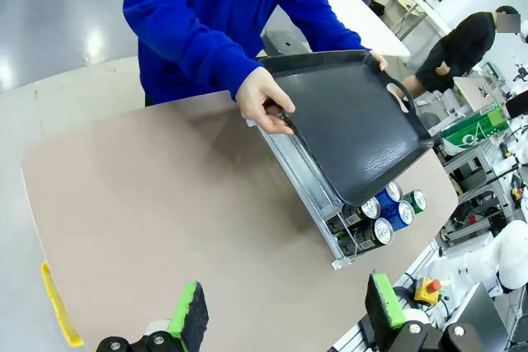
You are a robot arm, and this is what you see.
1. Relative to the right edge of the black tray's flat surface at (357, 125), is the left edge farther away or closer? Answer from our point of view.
closer
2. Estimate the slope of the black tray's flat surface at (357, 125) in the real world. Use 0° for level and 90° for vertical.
3°
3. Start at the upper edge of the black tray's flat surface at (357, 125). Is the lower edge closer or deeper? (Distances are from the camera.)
closer
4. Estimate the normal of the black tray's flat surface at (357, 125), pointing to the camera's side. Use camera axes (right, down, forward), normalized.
(0.39, -0.42, -0.82)
